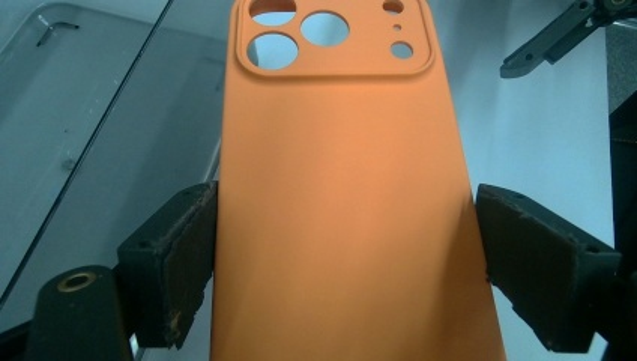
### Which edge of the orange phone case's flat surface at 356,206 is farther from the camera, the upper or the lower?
upper

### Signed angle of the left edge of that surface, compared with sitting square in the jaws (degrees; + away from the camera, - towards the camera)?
-3

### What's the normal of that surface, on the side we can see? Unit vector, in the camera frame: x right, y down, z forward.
[0.05, -0.28, -0.96]

